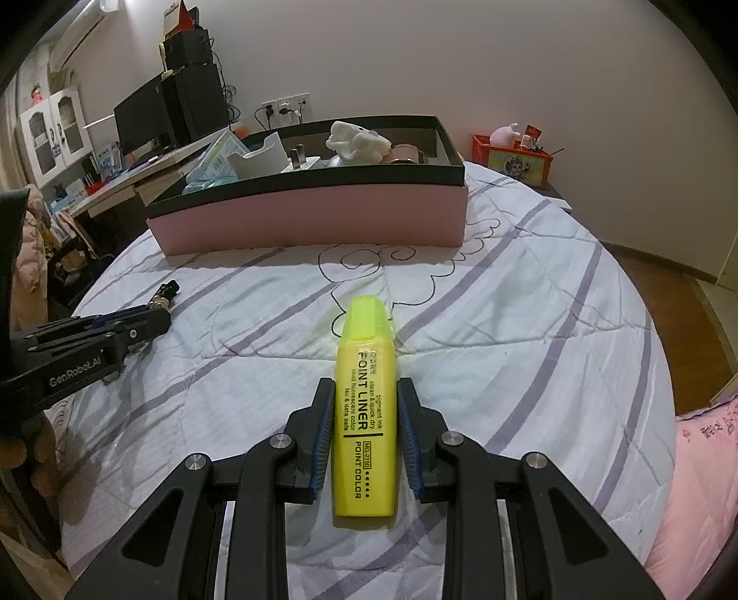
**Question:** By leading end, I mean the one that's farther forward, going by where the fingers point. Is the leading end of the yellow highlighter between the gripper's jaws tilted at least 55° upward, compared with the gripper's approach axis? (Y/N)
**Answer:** N

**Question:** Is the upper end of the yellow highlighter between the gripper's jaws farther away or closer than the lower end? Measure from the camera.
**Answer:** farther away

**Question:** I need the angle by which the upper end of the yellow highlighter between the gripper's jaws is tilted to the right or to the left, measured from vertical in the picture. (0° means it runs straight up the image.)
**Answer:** 1° to the right

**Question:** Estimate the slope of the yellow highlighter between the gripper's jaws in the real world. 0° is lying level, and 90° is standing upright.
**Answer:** 6°

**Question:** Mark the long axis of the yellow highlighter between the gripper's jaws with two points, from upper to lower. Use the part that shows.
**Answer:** <366, 295> and <362, 516>

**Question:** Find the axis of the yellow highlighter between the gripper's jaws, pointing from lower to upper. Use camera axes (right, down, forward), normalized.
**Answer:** x=0.01, y=-0.77, z=0.64

